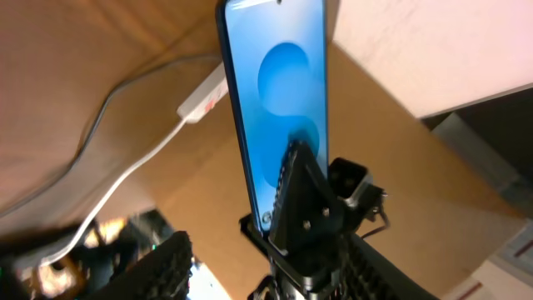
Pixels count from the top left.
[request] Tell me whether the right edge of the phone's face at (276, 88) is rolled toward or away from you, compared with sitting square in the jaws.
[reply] Away.
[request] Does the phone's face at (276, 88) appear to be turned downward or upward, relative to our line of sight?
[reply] Down.
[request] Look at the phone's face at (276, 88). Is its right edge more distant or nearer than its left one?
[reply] More distant.
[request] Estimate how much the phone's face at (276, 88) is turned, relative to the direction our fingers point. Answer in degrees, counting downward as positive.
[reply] -1
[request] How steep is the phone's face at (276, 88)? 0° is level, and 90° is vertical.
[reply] 43 degrees.
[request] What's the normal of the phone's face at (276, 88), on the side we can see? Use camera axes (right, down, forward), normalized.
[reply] x=0.57, y=0.36, z=-0.74
